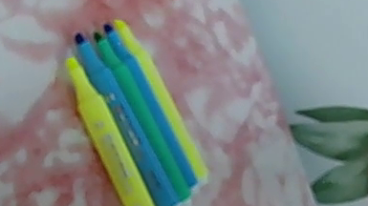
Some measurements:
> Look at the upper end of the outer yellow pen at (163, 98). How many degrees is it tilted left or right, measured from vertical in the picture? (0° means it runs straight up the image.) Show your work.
Ends: upper (120, 18); lower (207, 180)
Result: Left by 28 deg.
